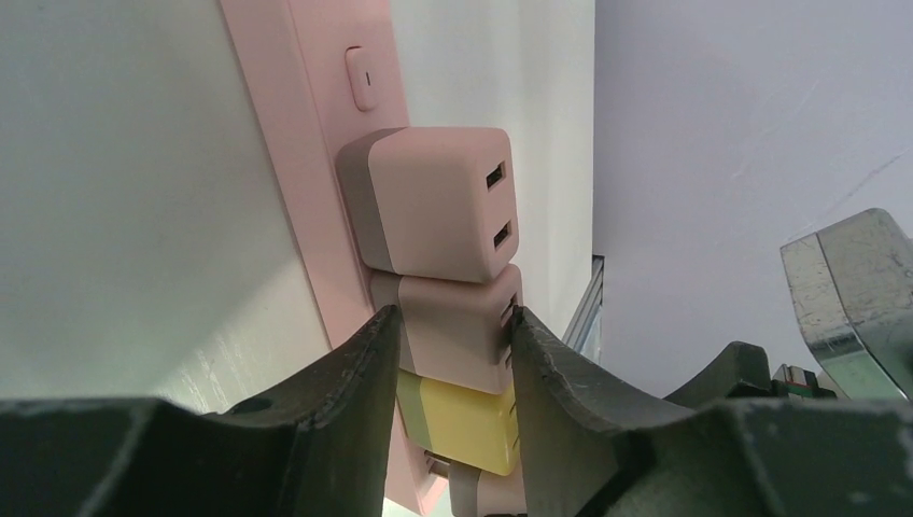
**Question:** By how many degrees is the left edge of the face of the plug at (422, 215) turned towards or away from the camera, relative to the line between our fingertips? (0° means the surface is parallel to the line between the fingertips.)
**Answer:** away from the camera by 22 deg

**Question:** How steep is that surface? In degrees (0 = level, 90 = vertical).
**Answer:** 85 deg

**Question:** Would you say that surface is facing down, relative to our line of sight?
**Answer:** yes

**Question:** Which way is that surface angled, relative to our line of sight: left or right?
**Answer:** left

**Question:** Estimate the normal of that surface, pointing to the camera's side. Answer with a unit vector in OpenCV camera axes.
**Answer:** [-0.38, 0.49, -0.79]

